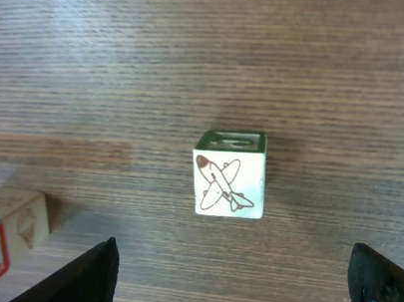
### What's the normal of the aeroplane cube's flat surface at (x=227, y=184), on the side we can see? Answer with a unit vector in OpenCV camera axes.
[-0.24, 0.32, -0.92]

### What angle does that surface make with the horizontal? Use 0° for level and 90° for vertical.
1 deg

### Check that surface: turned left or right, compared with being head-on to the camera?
Left

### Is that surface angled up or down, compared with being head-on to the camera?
Down

